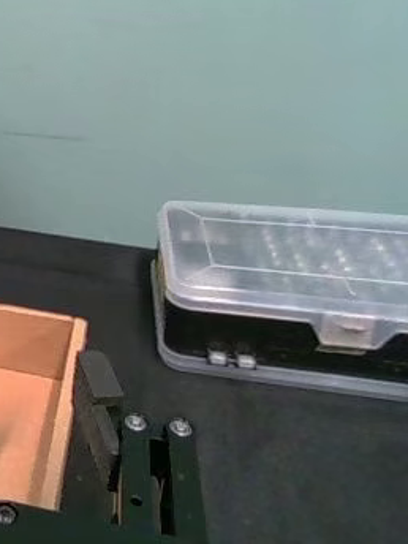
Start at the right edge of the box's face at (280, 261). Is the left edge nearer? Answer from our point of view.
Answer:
Yes.
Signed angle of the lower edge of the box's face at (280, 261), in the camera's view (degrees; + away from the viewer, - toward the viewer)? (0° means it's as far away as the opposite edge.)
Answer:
-55
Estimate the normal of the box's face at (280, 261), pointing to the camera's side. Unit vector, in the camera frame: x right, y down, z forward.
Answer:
x=0.19, y=-0.78, z=-0.59
